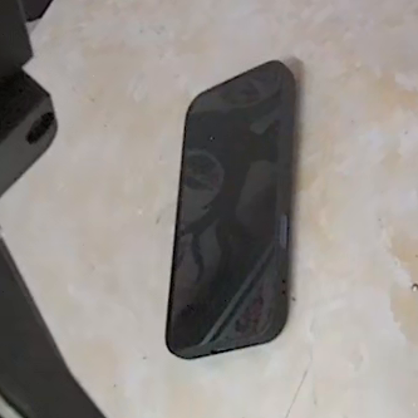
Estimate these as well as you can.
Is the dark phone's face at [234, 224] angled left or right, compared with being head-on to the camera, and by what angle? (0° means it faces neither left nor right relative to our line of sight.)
43° left
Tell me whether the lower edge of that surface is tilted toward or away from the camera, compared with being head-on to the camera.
toward the camera
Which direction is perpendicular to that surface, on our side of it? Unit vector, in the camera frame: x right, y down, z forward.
[-0.65, -0.38, -0.66]
